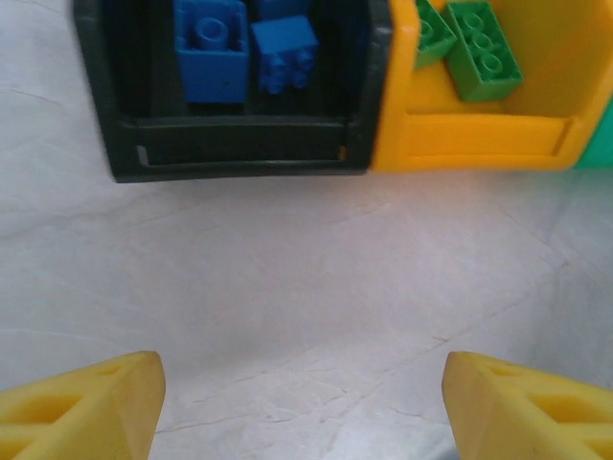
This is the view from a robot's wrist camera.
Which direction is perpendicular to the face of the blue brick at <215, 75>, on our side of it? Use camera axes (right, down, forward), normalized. (0.11, 0.93, -0.36)
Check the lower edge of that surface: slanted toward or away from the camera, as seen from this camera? away
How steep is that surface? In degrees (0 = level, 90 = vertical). 85°
